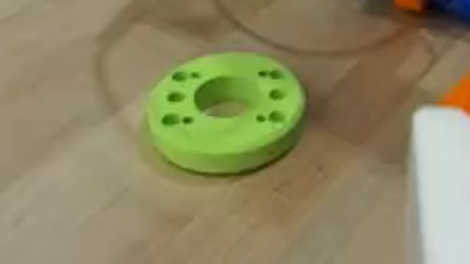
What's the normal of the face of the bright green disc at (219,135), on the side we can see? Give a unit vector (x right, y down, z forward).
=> (-0.05, -0.71, -0.70)
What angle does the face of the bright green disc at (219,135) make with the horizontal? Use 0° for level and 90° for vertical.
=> 1 degree.
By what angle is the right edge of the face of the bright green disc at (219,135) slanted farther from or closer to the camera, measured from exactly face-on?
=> 5 degrees closer.
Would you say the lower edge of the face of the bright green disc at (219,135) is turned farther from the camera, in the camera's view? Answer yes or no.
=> No.
